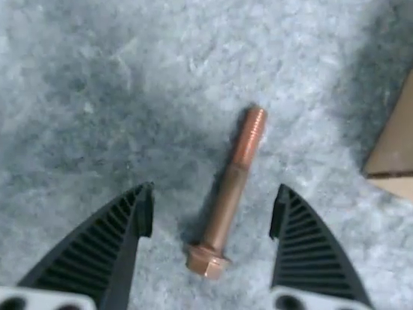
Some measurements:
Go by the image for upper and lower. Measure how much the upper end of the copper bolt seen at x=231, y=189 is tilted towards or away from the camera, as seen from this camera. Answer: away by 5°
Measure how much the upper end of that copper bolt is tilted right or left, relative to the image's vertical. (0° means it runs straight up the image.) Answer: right by 19°
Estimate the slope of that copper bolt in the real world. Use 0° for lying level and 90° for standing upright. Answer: 1°
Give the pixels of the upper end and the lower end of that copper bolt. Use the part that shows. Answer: x=260, y=108 and x=201, y=275
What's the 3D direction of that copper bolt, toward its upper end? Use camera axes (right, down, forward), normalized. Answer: x=0.35, y=-0.93, z=0.14
